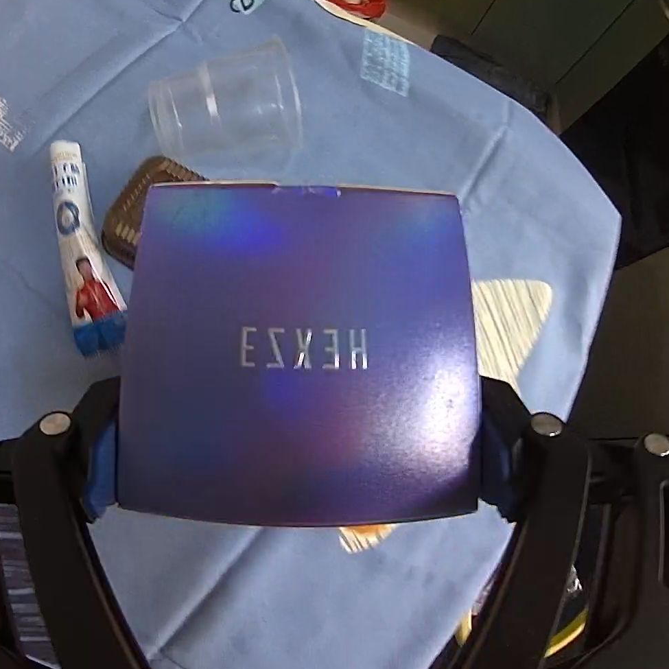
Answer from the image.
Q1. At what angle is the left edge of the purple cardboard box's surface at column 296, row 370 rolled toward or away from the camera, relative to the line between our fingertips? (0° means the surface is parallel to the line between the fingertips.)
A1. 1° toward the camera

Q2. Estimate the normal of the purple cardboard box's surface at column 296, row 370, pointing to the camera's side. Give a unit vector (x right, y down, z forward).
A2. [0.10, -0.16, -0.98]

